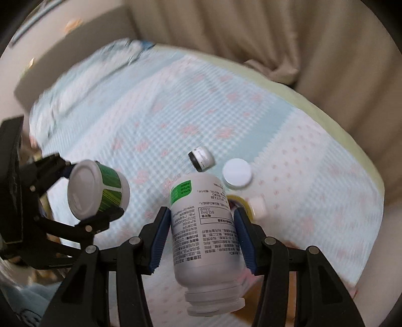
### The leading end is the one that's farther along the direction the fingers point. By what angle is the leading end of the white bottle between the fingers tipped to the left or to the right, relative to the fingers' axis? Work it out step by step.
Ends: upper [194, 173]; lower [214, 315]
Axis, lower to upper (right, down, forward): x=-0.12, y=-0.75, z=0.65
Fingers: x=0.00, y=-0.21, z=0.98
Result: left by 9 degrees

